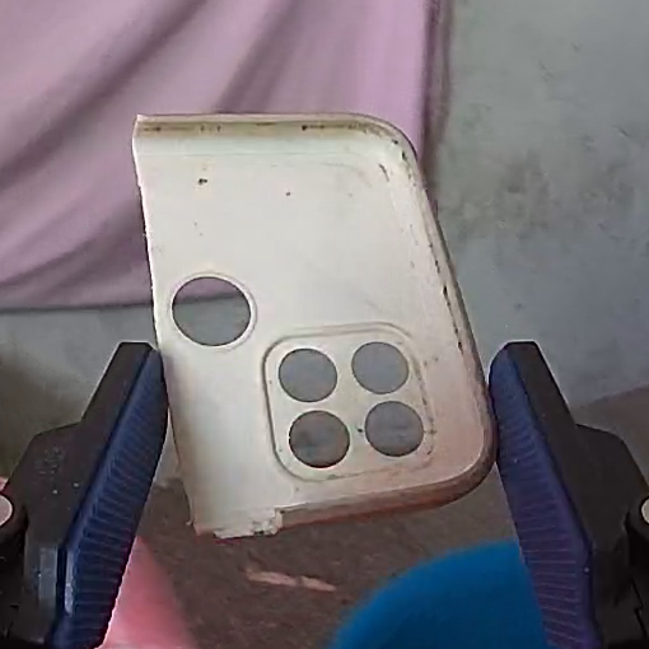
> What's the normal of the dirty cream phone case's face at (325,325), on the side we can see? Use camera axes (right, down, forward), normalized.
(0.05, -0.34, -0.94)
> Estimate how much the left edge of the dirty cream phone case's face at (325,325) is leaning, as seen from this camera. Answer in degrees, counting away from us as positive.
-3
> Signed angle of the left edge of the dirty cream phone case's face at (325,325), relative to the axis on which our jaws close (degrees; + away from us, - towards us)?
-2
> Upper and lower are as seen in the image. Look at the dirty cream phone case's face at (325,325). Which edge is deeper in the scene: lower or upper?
upper
